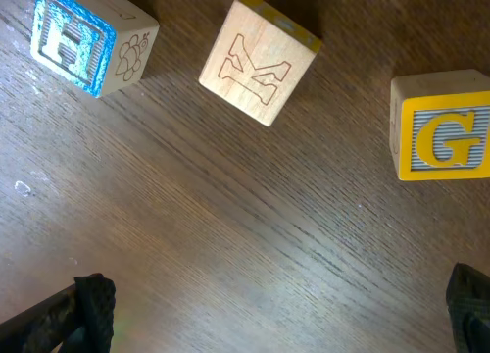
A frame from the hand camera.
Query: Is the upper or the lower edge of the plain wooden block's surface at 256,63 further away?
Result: Lower
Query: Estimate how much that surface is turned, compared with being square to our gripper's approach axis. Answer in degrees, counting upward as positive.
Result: -2
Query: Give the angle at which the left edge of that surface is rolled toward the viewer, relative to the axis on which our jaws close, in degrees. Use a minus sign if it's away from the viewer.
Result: -11
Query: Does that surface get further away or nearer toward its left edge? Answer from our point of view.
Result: Further away
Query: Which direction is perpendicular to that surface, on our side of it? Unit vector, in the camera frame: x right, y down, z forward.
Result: x=-0.27, y=0.46, z=-0.85
